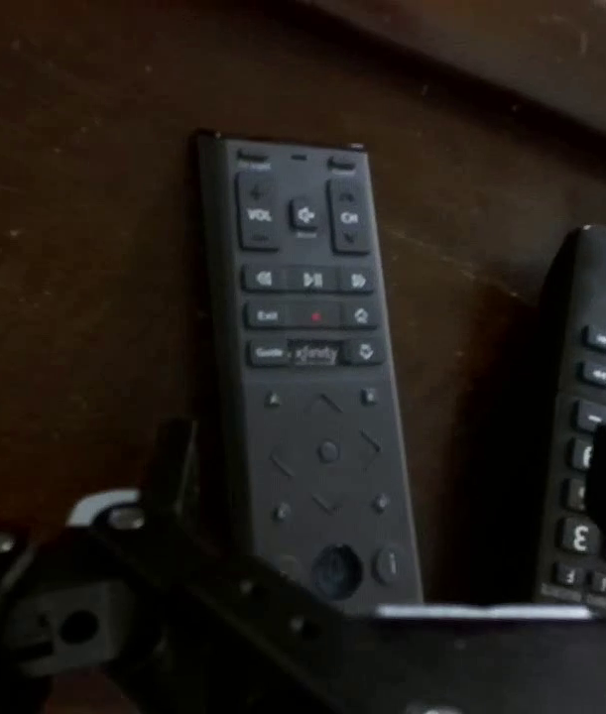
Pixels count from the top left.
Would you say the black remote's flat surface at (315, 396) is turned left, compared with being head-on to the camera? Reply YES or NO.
NO
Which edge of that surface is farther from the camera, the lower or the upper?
the upper edge
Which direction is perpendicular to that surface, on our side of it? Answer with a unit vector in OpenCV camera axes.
(0.37, -0.19, -0.91)
